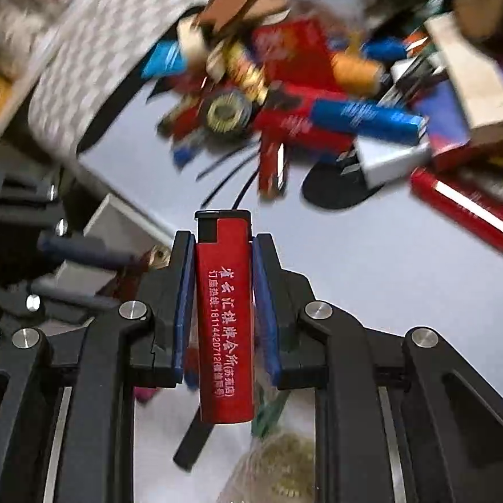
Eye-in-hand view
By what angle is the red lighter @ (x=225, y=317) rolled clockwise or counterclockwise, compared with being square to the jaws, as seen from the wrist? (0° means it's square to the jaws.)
3 degrees CCW

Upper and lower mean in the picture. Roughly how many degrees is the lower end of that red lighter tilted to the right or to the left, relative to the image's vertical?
3 degrees right

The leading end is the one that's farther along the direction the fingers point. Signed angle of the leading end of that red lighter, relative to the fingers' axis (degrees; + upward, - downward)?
57

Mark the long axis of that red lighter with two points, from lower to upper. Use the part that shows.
(x=230, y=423) and (x=220, y=210)

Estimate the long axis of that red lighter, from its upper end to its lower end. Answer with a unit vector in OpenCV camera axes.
[0.06, 1.00, -0.03]

